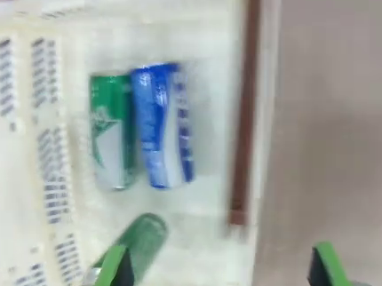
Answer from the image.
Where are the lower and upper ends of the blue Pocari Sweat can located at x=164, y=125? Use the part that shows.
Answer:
x=171, y=187 and x=157, y=63
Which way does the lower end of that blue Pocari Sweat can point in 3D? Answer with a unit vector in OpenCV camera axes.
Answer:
x=0.10, y=0.98, z=0.19
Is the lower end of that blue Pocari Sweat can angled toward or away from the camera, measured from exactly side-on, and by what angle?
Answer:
away by 8°
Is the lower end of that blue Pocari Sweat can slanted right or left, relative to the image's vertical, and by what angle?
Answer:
right by 7°
